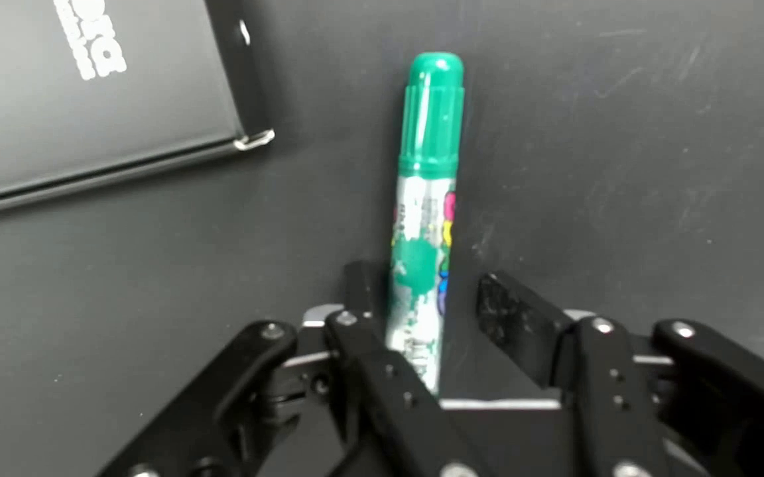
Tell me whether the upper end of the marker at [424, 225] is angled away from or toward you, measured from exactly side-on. toward
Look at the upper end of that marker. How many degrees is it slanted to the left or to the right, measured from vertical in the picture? 4 deg right
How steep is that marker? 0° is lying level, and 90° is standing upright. 2 deg
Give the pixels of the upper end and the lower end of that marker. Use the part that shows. [437, 53] and [411, 392]
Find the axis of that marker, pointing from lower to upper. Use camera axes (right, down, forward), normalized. (0.05, -0.96, -0.29)
